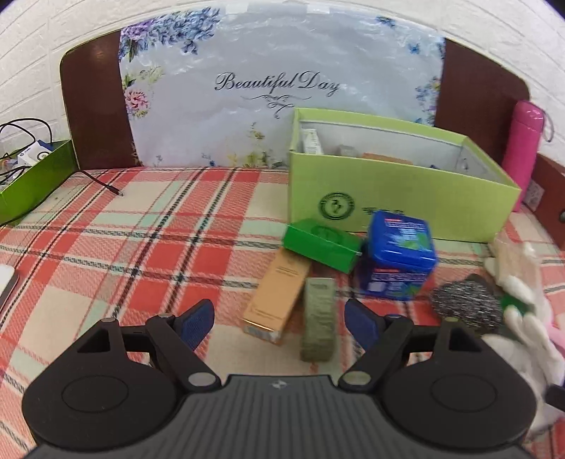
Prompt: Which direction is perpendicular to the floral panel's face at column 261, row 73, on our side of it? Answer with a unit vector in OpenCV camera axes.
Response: (-0.06, 0.63, -0.78)

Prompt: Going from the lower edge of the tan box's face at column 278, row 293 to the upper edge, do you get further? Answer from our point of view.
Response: yes

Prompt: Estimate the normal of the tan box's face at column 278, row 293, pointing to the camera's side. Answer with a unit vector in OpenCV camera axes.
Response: (0.05, -0.75, -0.66)

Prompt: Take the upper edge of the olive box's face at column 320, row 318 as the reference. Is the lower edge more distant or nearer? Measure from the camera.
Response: nearer

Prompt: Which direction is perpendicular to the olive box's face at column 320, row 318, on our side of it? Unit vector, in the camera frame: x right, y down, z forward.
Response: (0.02, -0.74, -0.67)

